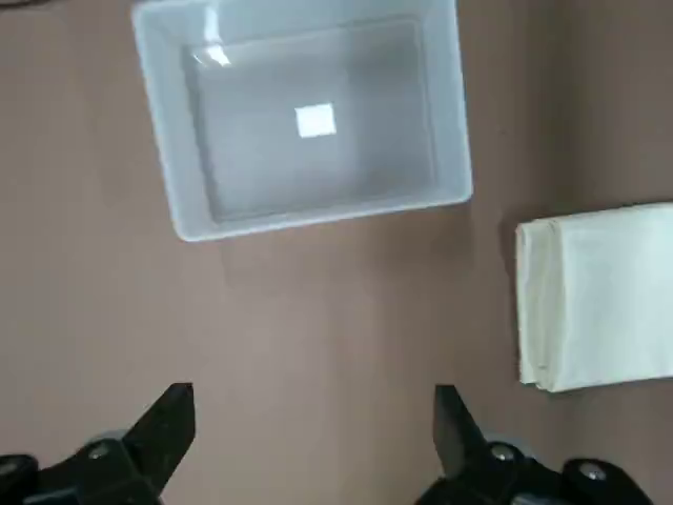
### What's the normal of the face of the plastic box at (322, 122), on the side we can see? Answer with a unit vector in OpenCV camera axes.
(0.01, 0.15, -0.99)

